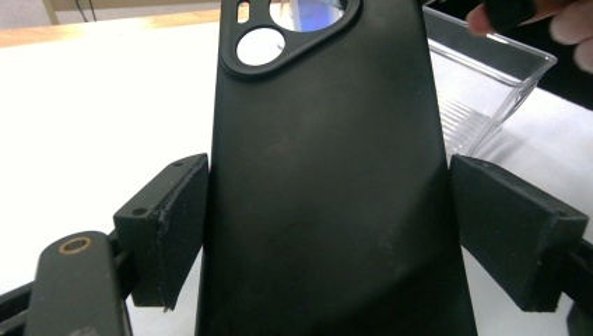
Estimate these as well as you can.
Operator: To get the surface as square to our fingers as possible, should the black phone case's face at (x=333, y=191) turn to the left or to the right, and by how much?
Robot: turn it right by 4 degrees
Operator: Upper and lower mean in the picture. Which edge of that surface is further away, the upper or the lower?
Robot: upper
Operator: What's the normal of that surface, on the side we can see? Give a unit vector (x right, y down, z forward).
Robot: [-0.05, -0.32, -0.95]
